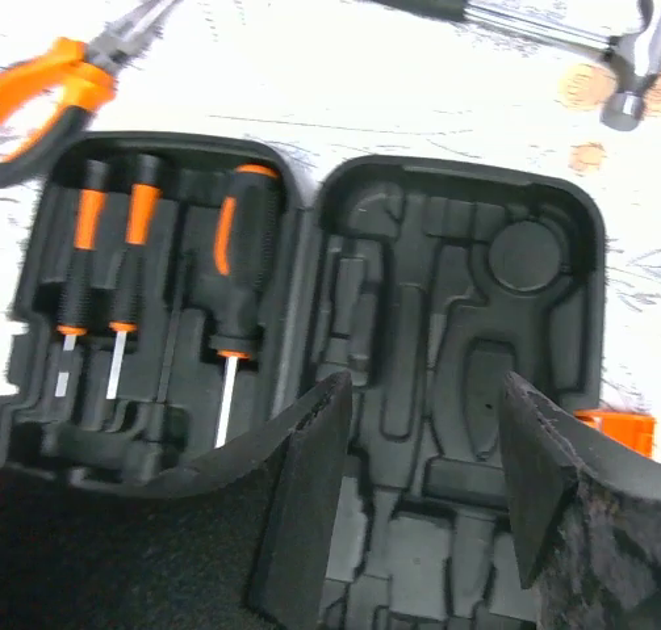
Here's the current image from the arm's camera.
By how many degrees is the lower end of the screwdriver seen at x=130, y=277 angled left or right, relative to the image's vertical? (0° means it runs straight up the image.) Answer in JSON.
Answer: {"direction": "left", "degrees": 9}
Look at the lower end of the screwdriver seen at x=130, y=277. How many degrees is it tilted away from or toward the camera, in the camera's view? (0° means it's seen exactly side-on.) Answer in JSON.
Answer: {"direction": "toward", "degrees": 1}
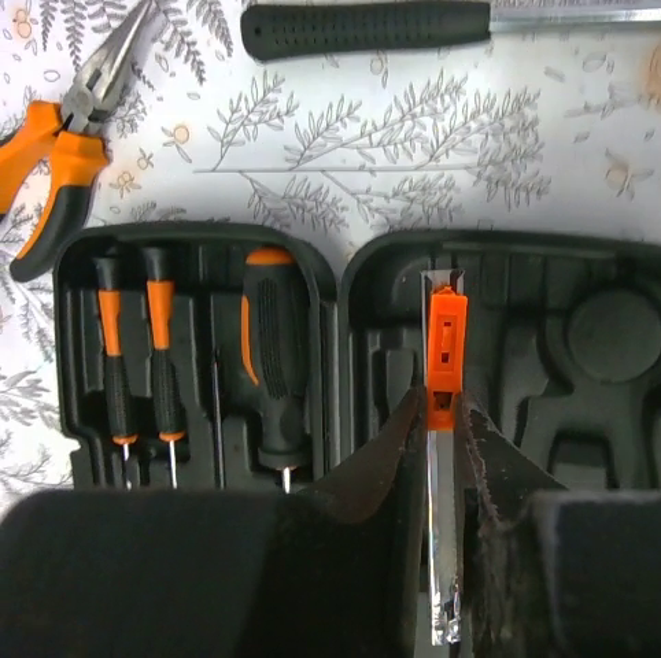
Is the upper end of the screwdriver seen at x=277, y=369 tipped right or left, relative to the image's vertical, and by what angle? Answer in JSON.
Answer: {"direction": "left", "degrees": 5}
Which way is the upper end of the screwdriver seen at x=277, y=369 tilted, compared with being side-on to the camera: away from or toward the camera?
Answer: Toward.
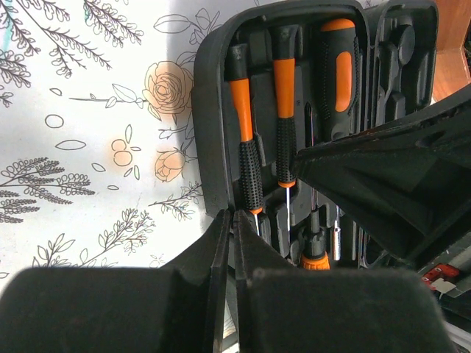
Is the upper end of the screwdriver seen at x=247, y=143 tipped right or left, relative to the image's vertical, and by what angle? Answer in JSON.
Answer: {"direction": "left", "degrees": 7}
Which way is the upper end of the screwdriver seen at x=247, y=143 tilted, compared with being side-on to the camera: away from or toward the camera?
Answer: Toward.
